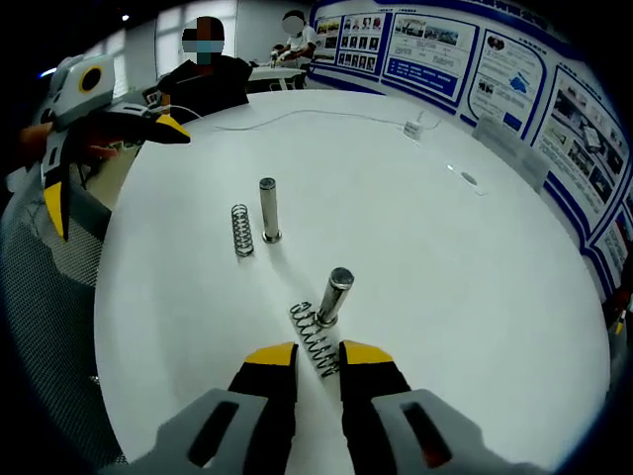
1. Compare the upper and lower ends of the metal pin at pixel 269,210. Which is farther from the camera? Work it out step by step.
Ends: lower 272,243; upper 267,177
Axis, upper to lower (right, down, forward): [-0.10, 0.63, 0.77]
Result: Lower
